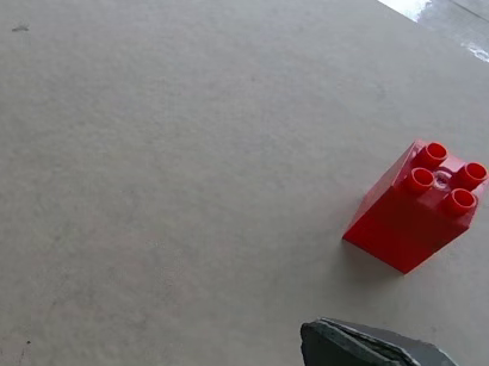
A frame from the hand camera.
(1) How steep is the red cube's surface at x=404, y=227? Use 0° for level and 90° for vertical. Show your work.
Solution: Normal (right, down, forward): x=-0.44, y=0.54, z=-0.71
Up: x=0.28, y=-0.61, z=-0.75
Result: 85°
